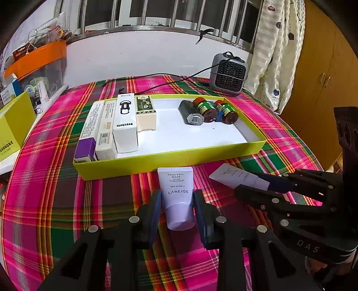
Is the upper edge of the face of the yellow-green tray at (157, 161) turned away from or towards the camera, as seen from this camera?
towards

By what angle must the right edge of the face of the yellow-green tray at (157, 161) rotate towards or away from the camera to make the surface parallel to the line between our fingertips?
turn it towards the camera by 16°

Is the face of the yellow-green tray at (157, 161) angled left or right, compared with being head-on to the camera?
right

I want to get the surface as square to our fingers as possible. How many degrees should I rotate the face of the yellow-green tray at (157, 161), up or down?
turn it up by 36°

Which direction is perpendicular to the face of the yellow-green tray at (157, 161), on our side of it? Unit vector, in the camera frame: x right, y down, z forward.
x=0.29, y=0.70, z=-0.65

